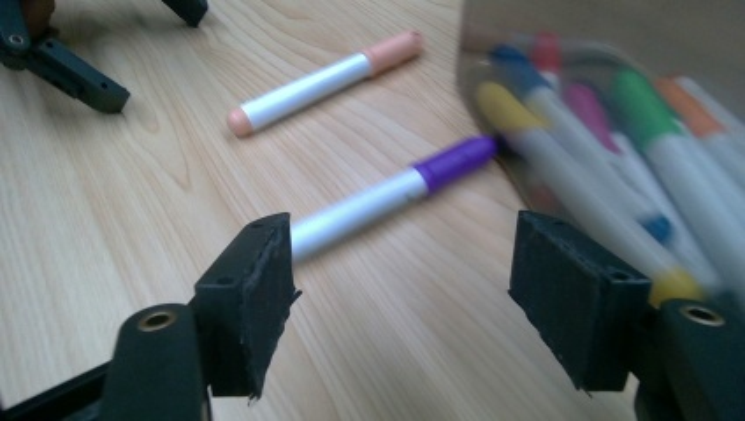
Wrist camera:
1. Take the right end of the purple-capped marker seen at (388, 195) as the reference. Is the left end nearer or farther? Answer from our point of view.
nearer
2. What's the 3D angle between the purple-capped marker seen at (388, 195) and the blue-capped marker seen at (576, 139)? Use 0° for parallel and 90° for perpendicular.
73°
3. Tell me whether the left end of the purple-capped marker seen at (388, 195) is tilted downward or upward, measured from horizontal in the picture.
down
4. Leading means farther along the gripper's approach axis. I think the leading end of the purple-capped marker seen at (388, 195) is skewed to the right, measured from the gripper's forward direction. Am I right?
yes
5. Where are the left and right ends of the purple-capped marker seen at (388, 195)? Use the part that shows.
(286, 246) and (494, 143)
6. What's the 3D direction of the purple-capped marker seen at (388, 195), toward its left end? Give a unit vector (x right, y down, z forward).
(-0.85, 0.43, -0.30)
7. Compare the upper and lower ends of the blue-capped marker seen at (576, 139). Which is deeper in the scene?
upper
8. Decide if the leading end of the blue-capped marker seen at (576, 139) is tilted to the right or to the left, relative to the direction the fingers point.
left
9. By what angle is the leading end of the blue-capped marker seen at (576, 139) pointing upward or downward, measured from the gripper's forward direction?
34° up
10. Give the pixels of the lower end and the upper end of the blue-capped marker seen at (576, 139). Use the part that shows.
(666, 242) and (495, 47)
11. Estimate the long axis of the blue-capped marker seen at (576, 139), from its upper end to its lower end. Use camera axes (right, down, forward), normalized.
(0.26, 0.76, -0.60)
